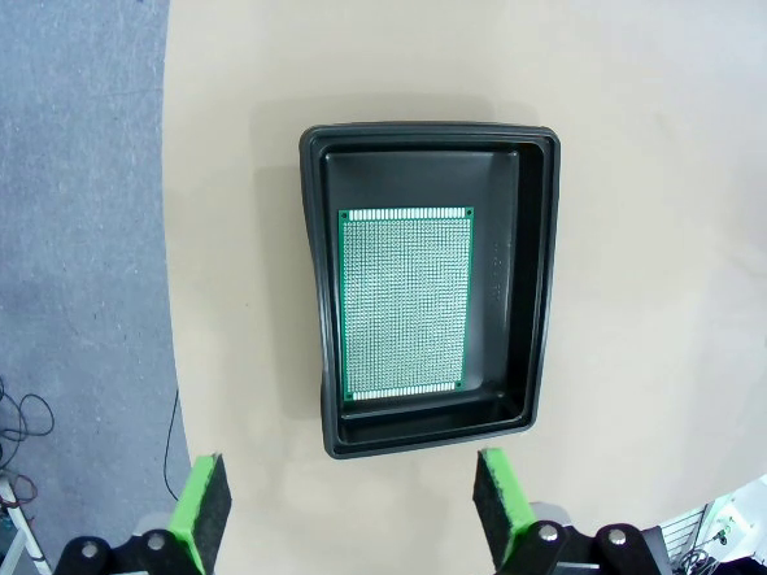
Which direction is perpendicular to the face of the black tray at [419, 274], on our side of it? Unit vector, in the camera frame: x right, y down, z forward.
(0.21, 0.31, -0.93)

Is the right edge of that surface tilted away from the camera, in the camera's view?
Yes.

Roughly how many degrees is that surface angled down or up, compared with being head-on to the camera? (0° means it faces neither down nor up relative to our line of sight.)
Down by 17 deg.

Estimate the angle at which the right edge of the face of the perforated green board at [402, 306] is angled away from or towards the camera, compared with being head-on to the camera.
Away by 16 deg.

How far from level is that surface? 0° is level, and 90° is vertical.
2 deg.

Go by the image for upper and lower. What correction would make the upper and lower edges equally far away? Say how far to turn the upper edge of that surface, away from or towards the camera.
Turn it away from the camera by 21 deg.

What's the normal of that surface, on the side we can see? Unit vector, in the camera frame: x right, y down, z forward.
(0.23, 0.30, -0.93)

